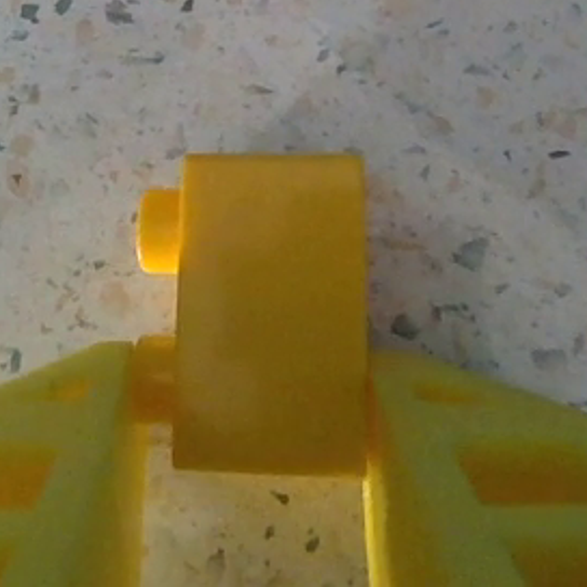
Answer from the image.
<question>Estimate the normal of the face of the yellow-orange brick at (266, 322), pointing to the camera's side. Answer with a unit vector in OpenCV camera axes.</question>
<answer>x=-0.01, y=0.00, z=-1.00</answer>
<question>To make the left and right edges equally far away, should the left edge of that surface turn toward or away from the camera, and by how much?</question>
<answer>Turn it 3° toward the camera</answer>
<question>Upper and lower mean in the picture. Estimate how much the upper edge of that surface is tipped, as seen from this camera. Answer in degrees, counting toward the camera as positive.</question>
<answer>2</answer>
